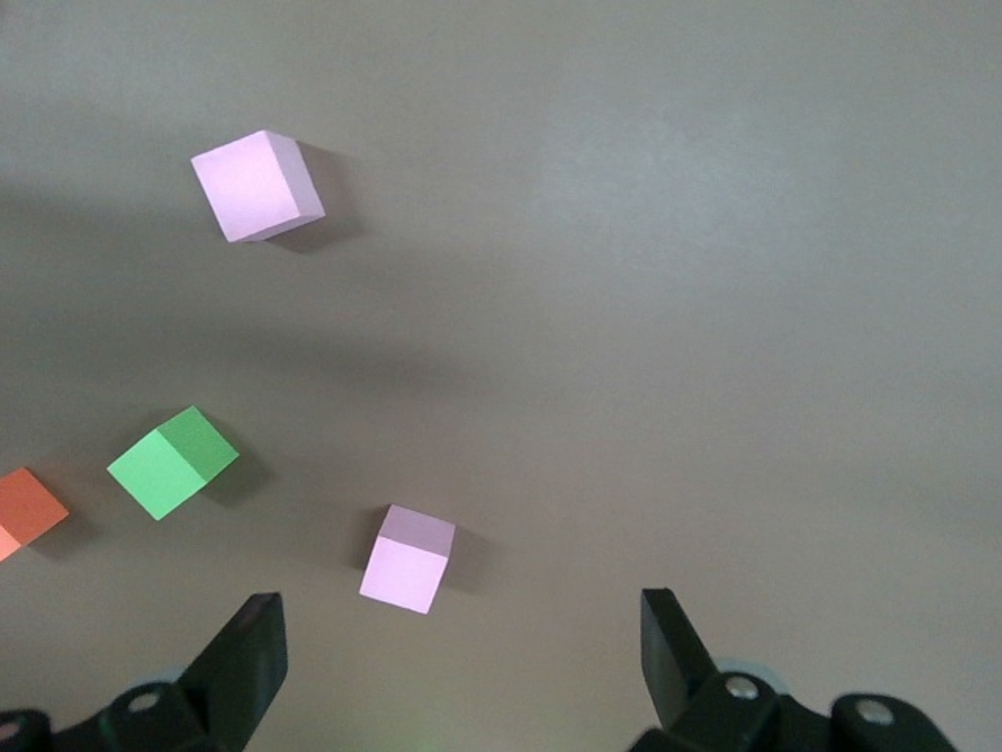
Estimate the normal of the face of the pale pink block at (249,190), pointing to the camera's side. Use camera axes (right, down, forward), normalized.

x=-0.03, y=0.29, z=-0.96

